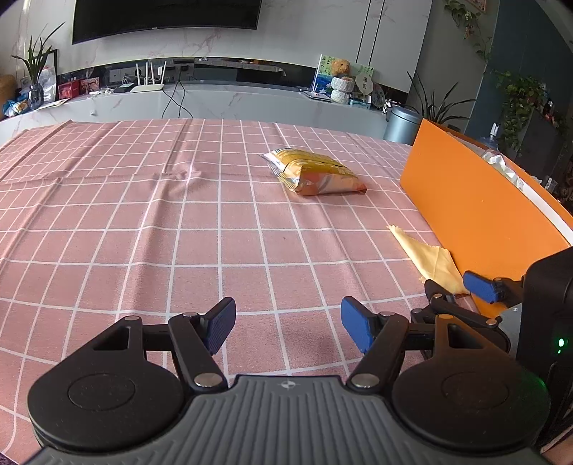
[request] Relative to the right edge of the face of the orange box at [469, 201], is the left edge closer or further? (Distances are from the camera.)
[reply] further
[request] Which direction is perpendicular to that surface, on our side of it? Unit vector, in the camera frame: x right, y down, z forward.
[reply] (-0.98, -0.05, -0.18)
